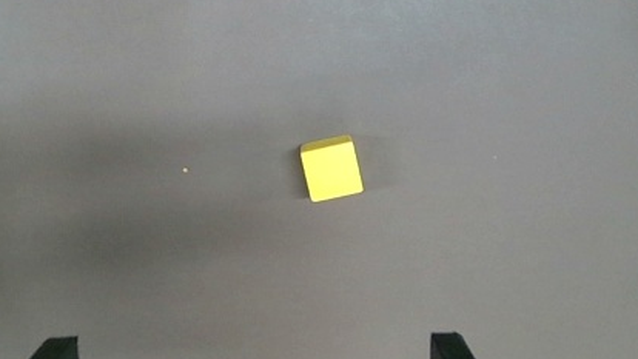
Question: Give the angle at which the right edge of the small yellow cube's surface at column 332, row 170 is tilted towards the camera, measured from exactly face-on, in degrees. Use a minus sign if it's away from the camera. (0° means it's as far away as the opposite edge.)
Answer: 1

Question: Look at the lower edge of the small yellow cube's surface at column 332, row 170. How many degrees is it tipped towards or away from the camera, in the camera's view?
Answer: 10 deg away

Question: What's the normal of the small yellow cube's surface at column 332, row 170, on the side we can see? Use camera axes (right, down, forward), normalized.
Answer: x=-0.04, y=0.19, z=-0.98

